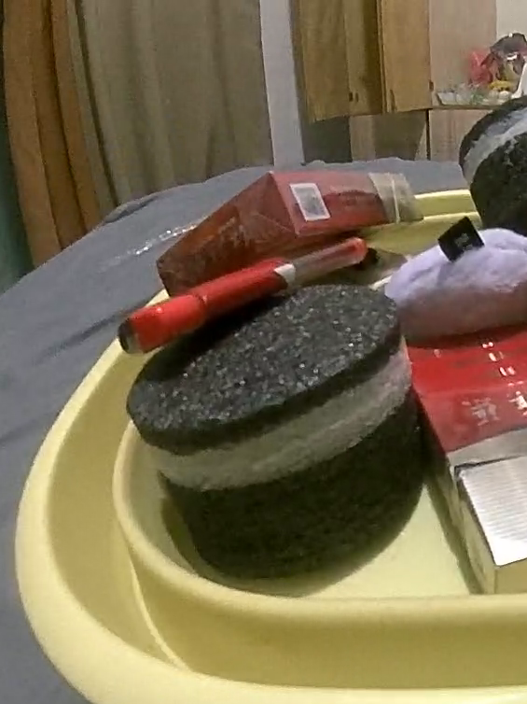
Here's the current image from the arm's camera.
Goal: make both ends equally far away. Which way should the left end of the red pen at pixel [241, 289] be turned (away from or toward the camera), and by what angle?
Turn it 47 degrees away from the camera
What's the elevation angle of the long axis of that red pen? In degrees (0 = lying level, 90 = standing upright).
12 degrees
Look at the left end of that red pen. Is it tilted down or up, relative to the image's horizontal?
Down
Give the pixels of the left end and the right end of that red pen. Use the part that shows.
[120, 344] and [368, 247]
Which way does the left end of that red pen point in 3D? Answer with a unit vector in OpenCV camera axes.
(-0.65, 0.32, -0.69)
